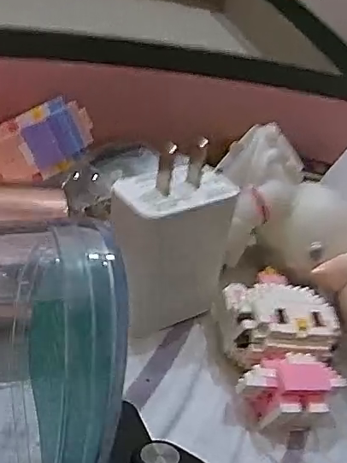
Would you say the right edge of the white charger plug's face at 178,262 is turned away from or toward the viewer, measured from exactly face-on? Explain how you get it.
Normal (right, down, forward): [0.57, 0.47, -0.68]
Result: away
